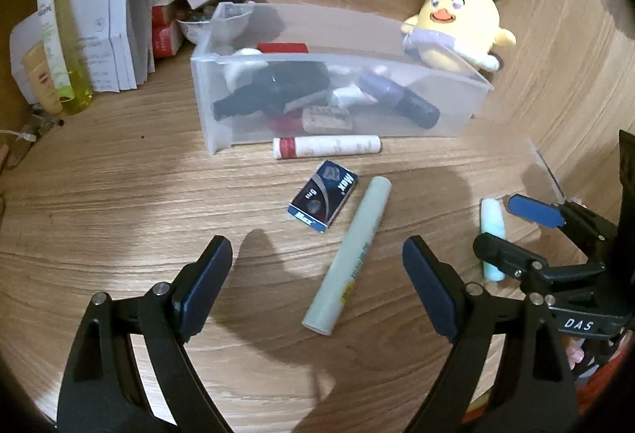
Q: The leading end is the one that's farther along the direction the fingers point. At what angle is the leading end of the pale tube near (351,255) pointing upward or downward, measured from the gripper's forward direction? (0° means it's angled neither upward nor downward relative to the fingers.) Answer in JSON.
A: {"direction": "up", "degrees": 30}
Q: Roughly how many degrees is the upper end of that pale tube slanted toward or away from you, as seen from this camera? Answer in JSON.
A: {"direction": "away", "degrees": 30}
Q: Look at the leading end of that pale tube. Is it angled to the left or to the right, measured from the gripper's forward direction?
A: right
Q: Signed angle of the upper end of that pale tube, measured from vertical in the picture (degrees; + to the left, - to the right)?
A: -25
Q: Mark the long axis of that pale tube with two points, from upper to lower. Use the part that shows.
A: (384,177) and (313,330)
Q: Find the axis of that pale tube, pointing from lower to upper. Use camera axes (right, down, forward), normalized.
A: x=0.44, y=-0.74, z=0.51
